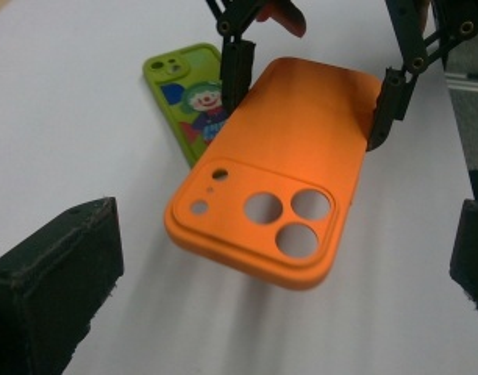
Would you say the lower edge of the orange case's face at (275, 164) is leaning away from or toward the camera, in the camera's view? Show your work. Normal (right, down, forward): [0.02, -0.64, -0.77]
Result: toward the camera
